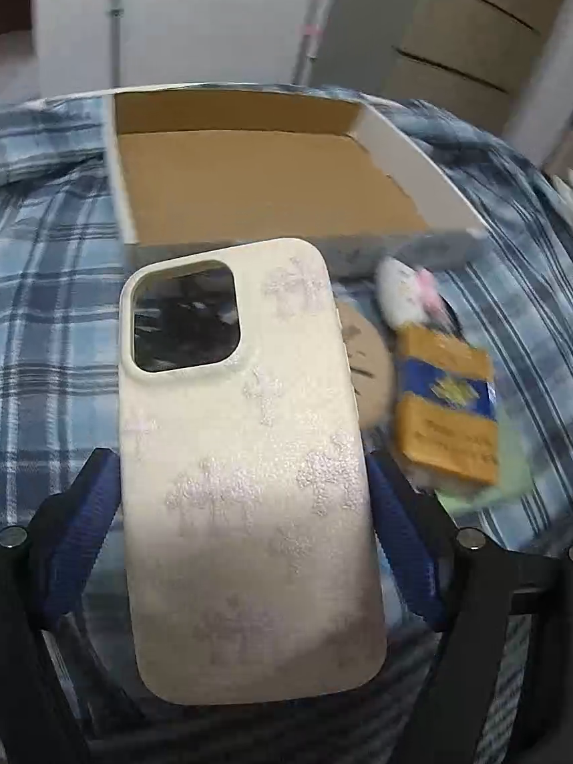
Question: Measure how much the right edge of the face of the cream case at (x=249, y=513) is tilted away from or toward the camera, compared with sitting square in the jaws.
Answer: Toward the camera by 7°

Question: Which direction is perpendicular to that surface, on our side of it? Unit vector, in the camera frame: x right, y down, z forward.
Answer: x=0.00, y=-0.37, z=-0.93

